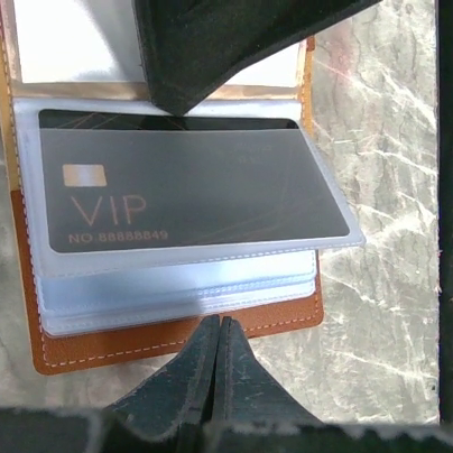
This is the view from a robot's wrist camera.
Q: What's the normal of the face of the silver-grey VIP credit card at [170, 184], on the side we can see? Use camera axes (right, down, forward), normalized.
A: (0.27, -0.57, -0.77)
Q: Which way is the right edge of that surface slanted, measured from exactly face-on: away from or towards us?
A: Away.
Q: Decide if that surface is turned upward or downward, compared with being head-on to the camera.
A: Up.
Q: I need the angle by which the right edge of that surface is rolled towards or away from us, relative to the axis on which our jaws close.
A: 17° away.
